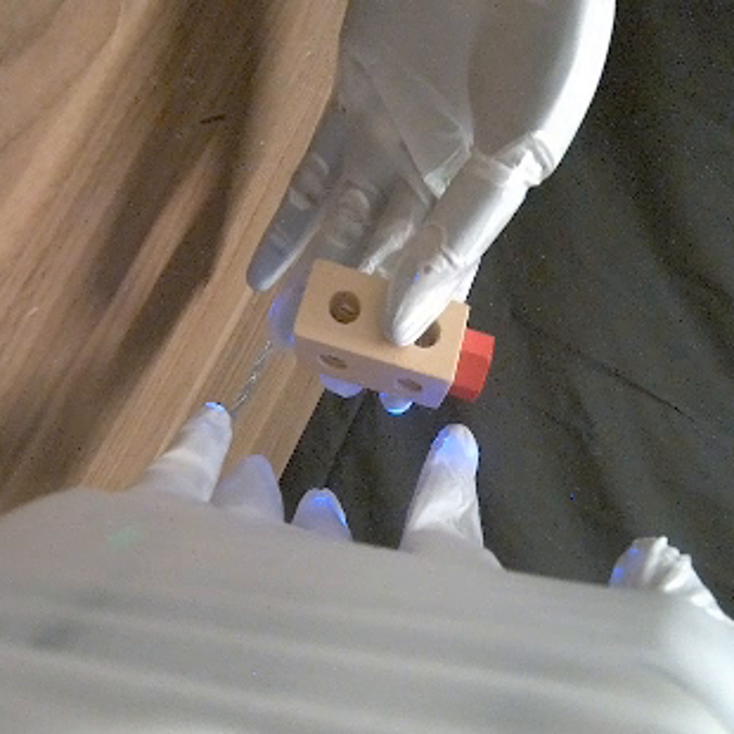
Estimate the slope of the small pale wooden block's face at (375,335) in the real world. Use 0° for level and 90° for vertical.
88°
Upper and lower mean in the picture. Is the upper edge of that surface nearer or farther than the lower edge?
Farther
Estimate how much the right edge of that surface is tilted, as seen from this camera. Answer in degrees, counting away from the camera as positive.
1
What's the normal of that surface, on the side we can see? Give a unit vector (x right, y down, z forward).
[0.00, -0.27, -0.96]
